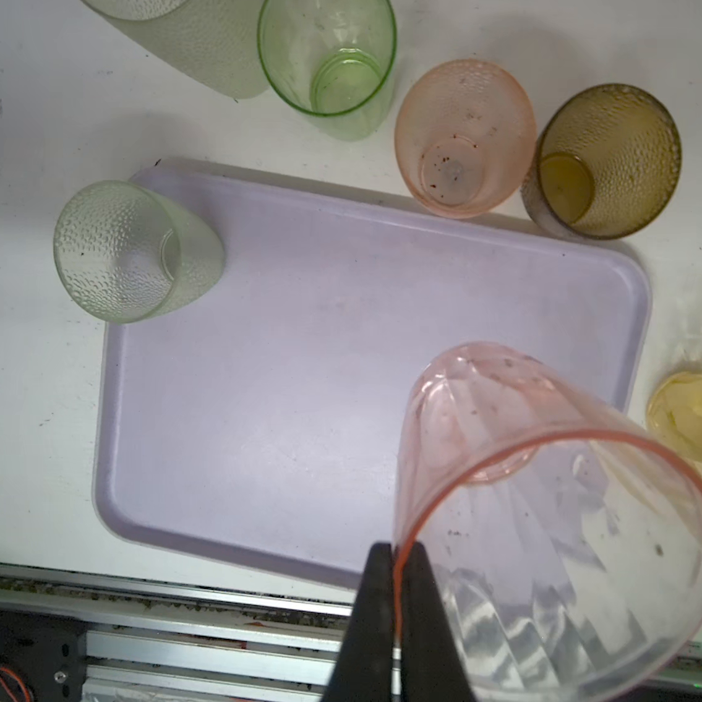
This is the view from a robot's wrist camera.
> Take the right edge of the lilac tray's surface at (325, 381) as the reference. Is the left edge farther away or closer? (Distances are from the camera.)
Farther away.
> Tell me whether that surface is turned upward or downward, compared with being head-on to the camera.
Down.
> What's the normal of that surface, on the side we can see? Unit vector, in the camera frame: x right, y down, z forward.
x=-0.16, y=0.18, z=-0.97
